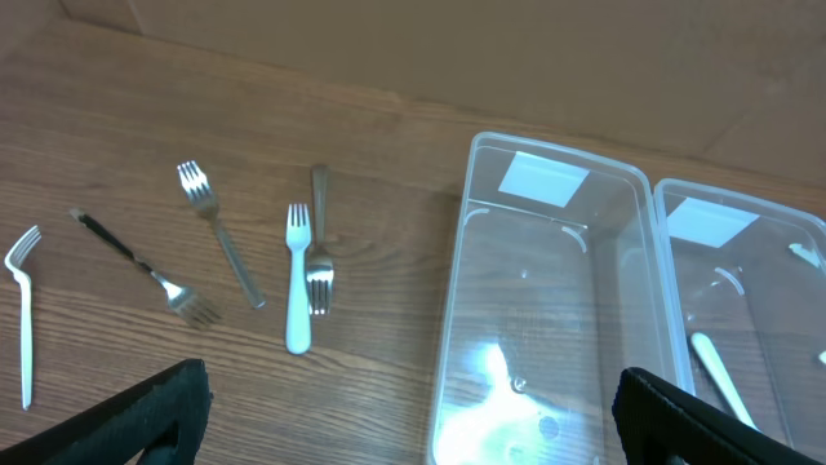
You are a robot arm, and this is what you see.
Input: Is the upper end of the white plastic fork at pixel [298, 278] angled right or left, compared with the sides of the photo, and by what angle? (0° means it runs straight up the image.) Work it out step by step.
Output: Ends: upper [298, 204]; lower [298, 354]
Result: 0°
